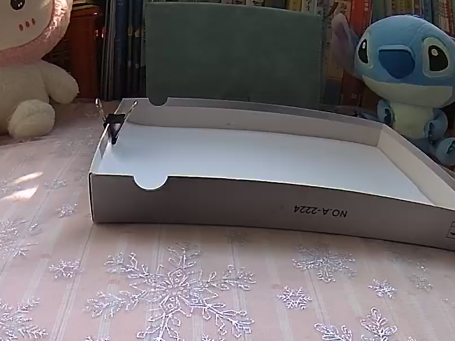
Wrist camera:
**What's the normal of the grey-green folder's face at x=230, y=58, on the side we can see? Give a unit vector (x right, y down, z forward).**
[0.15, 0.15, -0.98]

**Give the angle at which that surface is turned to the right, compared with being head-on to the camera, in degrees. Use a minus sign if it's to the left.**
9

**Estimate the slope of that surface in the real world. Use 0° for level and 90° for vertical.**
75°.

